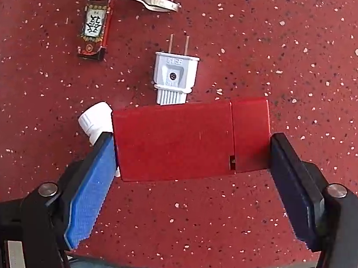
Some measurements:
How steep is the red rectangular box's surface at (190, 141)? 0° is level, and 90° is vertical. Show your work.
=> Normal (right, down, forward): (-0.04, 0.19, -0.98)
Up: (-0.20, 0.21, -0.96)
Result: 9 deg
